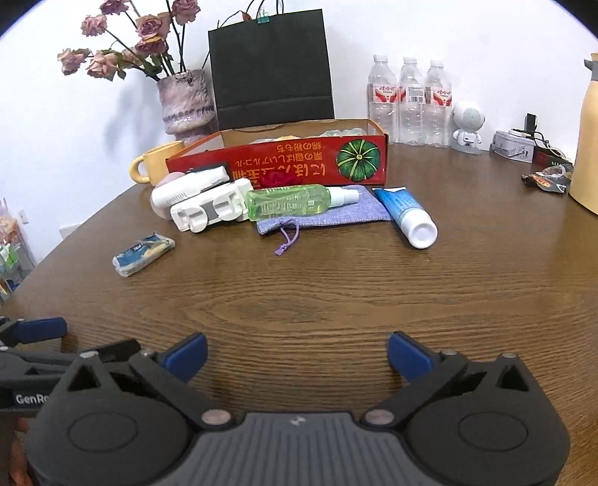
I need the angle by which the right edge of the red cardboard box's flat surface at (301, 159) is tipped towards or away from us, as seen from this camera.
Towards us by 6°.
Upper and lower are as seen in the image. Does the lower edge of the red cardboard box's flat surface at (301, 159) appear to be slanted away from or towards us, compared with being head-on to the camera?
Away from us.
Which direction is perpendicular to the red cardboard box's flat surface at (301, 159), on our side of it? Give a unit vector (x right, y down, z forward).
[-0.11, 0.55, -0.83]
